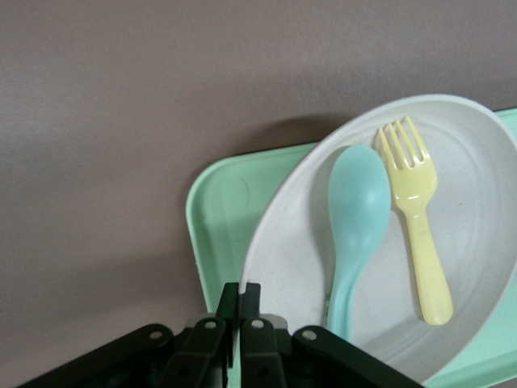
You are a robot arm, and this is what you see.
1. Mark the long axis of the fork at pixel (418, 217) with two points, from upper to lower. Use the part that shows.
(398, 119) and (438, 324)
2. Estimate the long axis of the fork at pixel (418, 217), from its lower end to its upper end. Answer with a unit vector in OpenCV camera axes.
x=-0.36, y=-0.85, z=-0.37
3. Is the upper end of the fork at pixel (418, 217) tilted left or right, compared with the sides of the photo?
Left.
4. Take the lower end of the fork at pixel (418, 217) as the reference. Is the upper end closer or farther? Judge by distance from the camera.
Closer.
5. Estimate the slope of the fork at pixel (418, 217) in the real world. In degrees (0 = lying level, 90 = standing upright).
4°.
